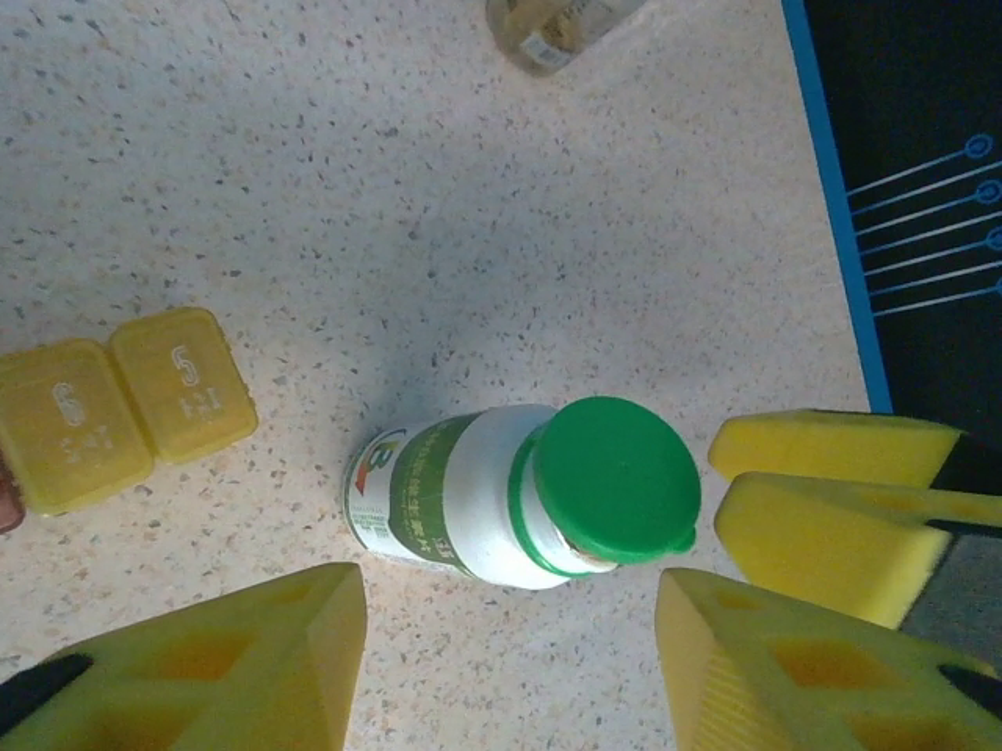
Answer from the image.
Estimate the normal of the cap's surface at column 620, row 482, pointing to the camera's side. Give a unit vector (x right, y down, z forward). x=0.27, y=-0.54, z=-0.80
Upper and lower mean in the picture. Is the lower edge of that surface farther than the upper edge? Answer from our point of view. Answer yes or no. No.
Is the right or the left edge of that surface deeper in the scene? Right.
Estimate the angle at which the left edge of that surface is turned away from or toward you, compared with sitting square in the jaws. Toward by 17°.
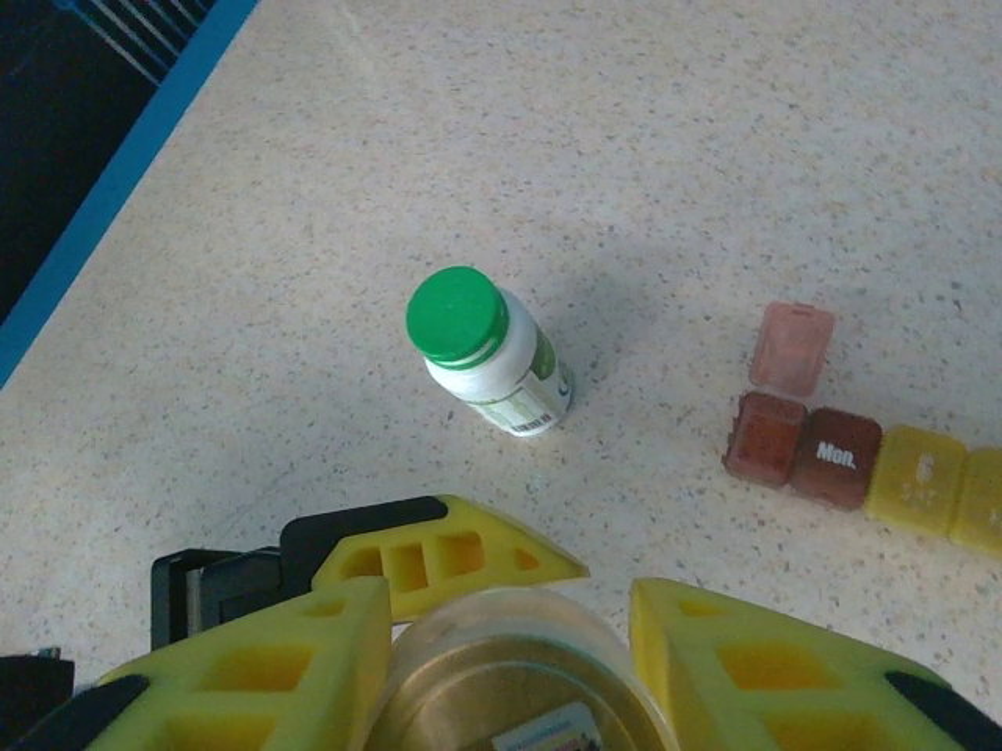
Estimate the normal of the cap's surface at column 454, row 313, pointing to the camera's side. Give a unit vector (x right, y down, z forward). x=-0.33, y=-0.29, z=-0.90
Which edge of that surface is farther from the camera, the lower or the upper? Upper.
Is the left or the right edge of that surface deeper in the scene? Left.
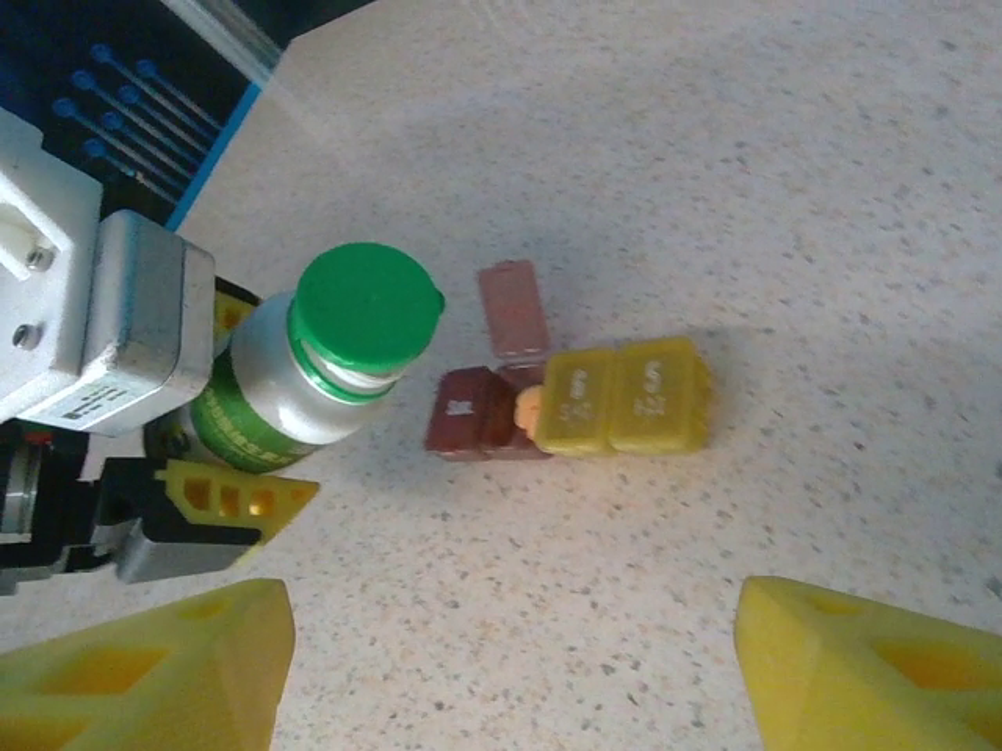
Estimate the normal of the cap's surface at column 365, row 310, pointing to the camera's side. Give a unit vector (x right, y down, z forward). x=0.28, y=-0.40, z=-0.87
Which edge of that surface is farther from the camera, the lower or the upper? Upper.
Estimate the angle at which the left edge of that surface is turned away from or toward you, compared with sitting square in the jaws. Toward by 17°.
